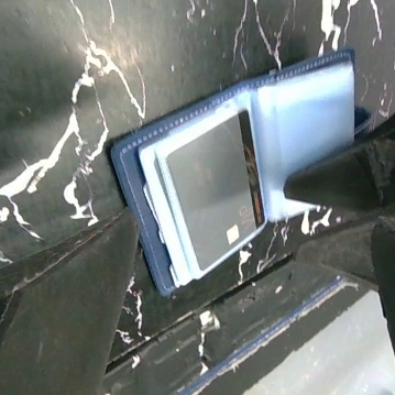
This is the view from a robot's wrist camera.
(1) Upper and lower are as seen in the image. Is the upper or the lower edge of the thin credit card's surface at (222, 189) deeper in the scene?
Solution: Lower.
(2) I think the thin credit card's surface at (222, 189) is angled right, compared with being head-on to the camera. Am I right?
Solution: Yes.
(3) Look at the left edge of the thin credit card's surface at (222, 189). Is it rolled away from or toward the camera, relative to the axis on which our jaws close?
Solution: Toward.
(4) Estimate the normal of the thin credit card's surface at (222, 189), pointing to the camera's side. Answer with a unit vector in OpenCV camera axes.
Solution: x=0.59, y=0.41, z=-0.69
